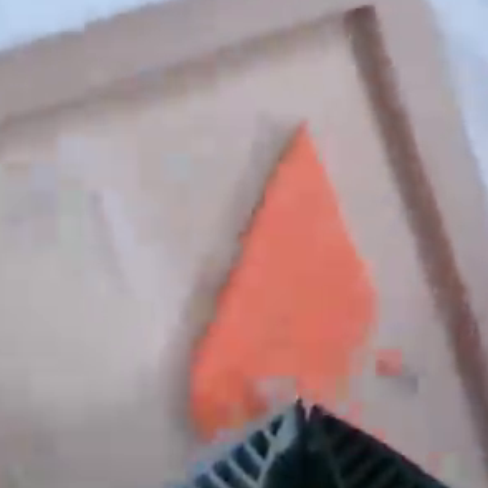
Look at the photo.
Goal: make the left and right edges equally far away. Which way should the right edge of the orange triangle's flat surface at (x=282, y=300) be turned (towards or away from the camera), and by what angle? turn it towards the camera by 5 deg
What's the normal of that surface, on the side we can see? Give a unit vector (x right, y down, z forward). [0.04, -0.04, -1.00]
